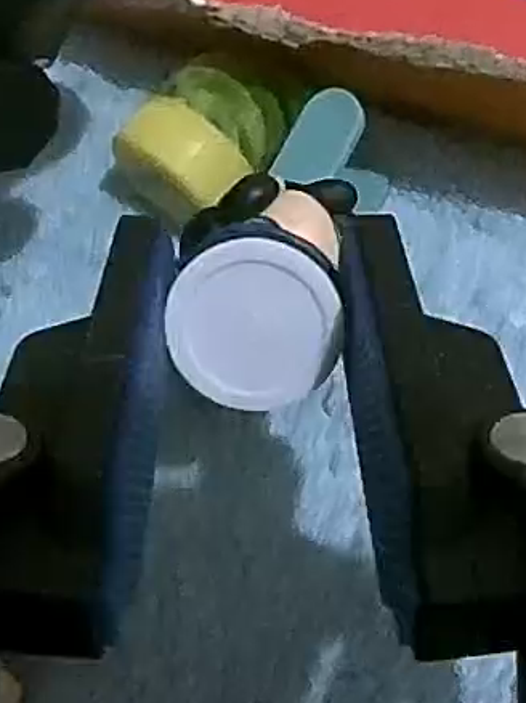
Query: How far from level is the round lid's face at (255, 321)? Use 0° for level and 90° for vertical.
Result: 48°
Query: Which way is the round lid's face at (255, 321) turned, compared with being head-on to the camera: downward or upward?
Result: down
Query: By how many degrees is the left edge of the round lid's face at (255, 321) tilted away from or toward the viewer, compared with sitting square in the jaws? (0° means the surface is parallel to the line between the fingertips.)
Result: 5° away
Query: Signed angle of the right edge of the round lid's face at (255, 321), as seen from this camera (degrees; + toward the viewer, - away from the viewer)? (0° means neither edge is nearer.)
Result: 4
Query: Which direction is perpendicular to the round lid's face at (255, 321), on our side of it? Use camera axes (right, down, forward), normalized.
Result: x=-0.07, y=0.35, z=-0.93
